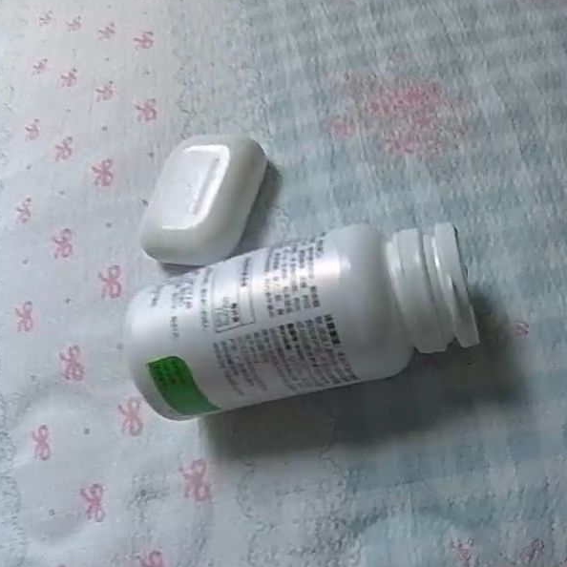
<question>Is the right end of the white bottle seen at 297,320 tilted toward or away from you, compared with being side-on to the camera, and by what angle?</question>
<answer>16 degrees toward</answer>
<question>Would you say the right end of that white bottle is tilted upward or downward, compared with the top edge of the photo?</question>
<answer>Up</answer>
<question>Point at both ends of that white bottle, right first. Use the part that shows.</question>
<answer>467,283 and 129,370</answer>
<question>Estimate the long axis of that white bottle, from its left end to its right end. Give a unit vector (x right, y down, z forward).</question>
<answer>x=0.93, y=-0.26, z=-0.26</answer>
